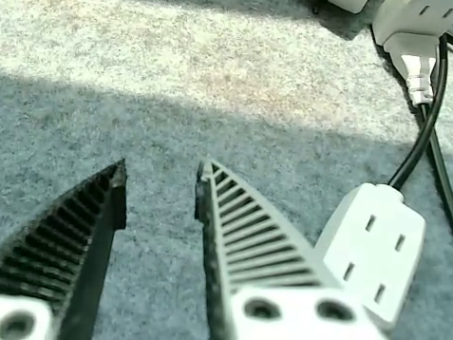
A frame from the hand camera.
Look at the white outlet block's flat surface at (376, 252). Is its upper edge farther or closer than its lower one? Farther
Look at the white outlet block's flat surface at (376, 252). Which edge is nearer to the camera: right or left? Left
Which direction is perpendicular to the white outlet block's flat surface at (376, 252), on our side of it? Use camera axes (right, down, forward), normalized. x=0.23, y=-0.42, z=-0.88
